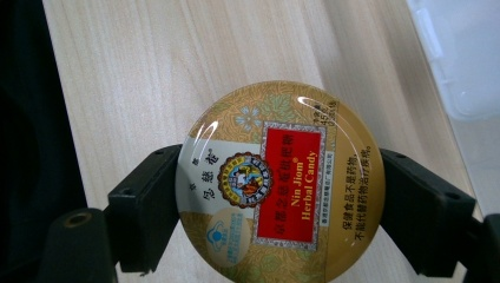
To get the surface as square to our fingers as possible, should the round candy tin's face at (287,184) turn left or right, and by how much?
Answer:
Turn it right by 4 degrees
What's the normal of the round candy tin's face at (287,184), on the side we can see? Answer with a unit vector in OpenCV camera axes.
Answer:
x=-0.06, y=-0.02, z=-1.00
